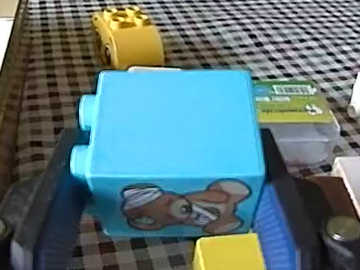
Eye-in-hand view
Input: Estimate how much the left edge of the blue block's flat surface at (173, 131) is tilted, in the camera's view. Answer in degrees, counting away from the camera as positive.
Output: 1
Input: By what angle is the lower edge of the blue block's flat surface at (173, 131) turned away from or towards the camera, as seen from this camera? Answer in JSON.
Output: {"direction": "towards", "degrees": 35}
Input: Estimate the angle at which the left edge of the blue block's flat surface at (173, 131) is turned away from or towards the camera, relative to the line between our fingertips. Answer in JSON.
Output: {"direction": "away", "degrees": 3}
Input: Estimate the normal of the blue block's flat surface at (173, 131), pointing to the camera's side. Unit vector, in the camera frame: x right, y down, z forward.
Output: x=-0.01, y=-0.57, z=-0.82
